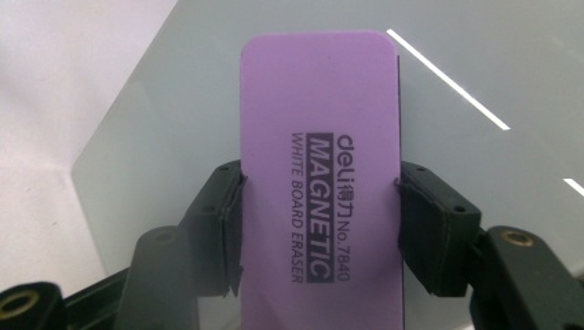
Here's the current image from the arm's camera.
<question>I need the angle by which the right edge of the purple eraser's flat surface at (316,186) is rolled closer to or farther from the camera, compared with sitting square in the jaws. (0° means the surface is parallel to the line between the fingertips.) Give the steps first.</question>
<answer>Normal (right, down, forward): x=-0.09, y=-0.07, z=-0.99
Line between the fingertips: x=1.00, y=0.01, z=0.01
Result: 6° closer</answer>
